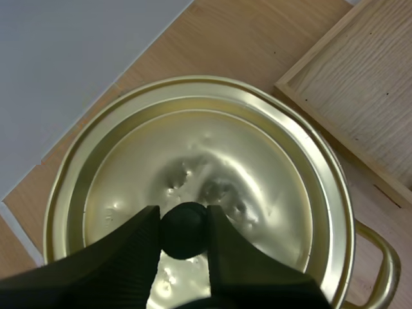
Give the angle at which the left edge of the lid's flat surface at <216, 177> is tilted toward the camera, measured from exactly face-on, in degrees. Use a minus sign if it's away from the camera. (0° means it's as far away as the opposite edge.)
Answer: -6
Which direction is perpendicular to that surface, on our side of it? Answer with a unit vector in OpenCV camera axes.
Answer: [-0.14, -0.04, -0.99]
